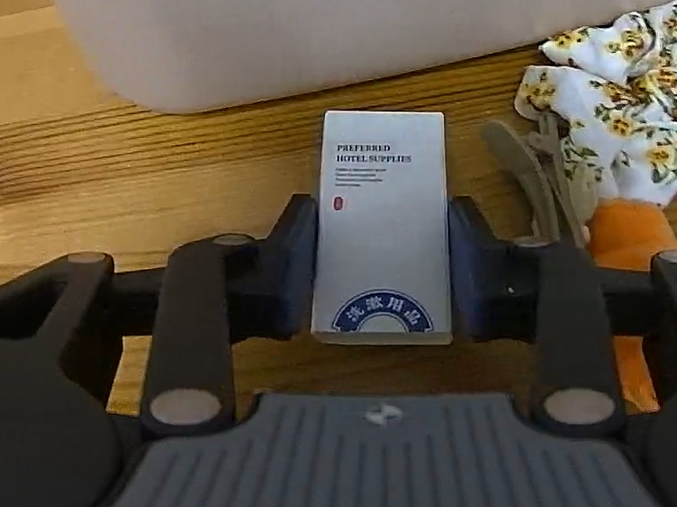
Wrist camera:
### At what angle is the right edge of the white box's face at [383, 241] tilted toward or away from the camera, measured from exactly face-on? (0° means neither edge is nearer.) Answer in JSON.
{"direction": "none", "degrees": 0}

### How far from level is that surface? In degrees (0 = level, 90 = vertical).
5°

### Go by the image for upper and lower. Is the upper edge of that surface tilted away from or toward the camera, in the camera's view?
Away

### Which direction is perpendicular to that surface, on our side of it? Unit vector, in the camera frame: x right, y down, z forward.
[-0.05, -0.45, -0.89]

